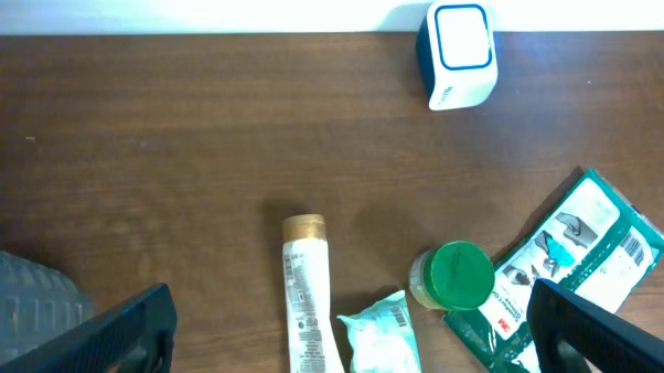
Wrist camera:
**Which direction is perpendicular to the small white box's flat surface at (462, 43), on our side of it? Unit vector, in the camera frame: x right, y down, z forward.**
[0.10, -0.02, -1.00]

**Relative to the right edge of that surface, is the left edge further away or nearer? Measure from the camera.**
nearer

